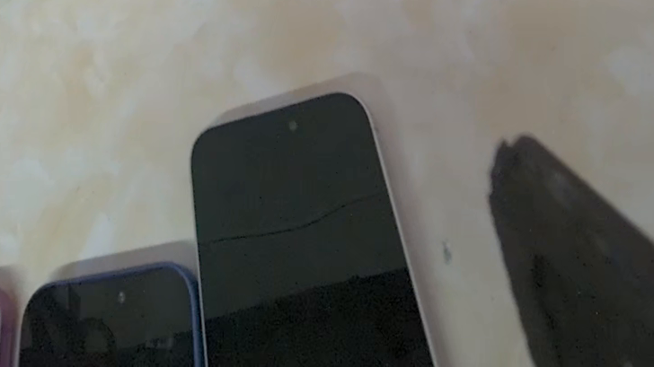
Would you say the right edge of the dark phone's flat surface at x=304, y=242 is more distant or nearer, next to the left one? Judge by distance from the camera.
nearer
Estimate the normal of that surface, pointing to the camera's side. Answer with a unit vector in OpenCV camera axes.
(-0.27, -0.15, -0.95)
